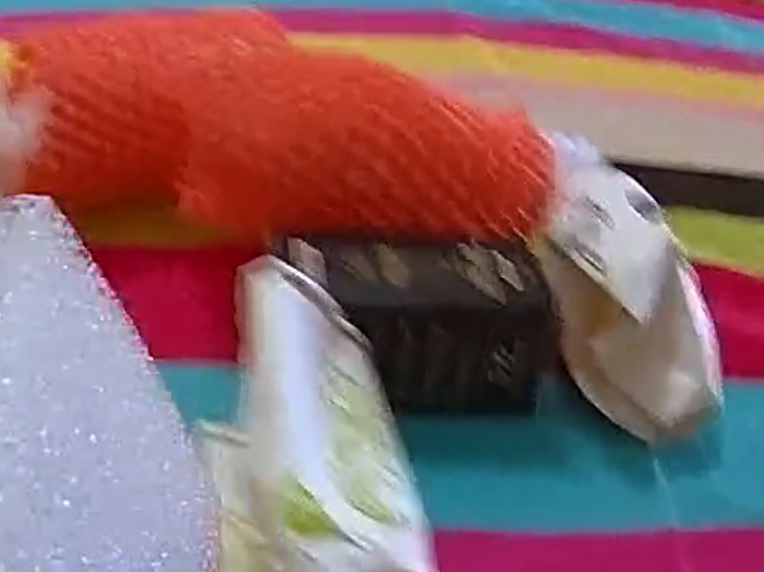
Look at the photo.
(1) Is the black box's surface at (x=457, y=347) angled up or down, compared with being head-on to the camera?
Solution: down
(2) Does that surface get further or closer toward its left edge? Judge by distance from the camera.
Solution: closer
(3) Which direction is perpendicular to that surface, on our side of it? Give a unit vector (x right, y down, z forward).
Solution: (0.14, 0.51, -0.85)
